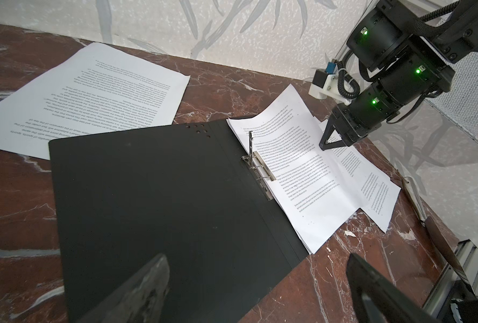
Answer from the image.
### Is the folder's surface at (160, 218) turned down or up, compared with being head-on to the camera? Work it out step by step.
Normal (right, down, forward): x=0.31, y=-0.61, z=-0.73
Result: up

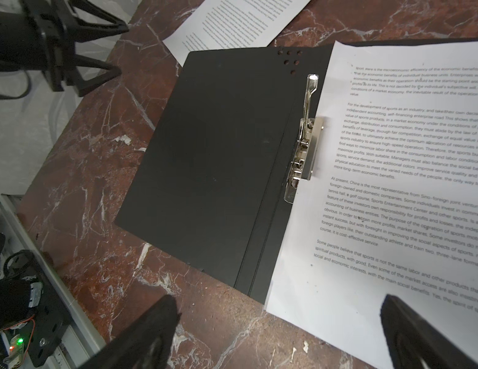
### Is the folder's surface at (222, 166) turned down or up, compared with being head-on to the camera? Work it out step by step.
Normal (right, down, forward): x=-0.49, y=-0.29, z=-0.82
Result: up

